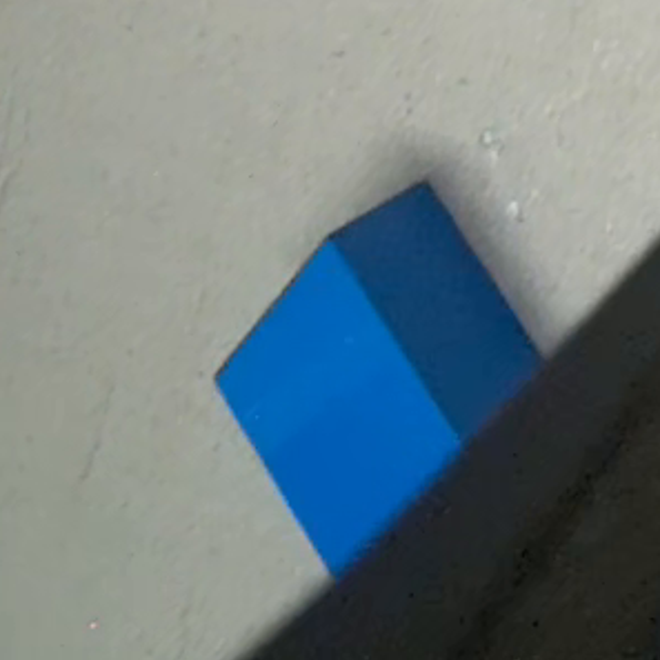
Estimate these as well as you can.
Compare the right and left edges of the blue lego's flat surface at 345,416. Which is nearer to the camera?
Right.
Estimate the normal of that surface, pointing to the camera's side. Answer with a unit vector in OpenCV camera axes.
[-0.72, 0.37, -0.58]
